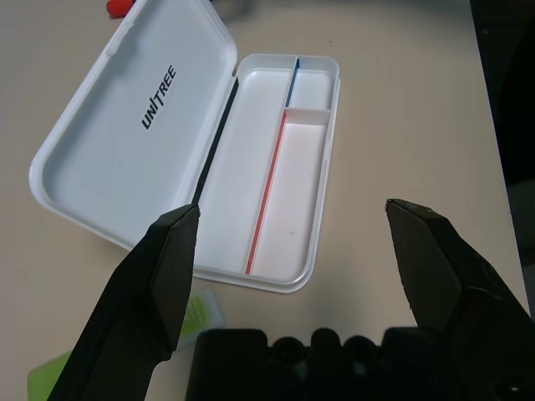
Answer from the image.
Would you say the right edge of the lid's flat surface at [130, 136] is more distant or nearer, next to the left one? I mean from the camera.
more distant
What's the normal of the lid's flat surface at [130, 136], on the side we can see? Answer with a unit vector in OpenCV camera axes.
(0.89, 0.00, -0.45)
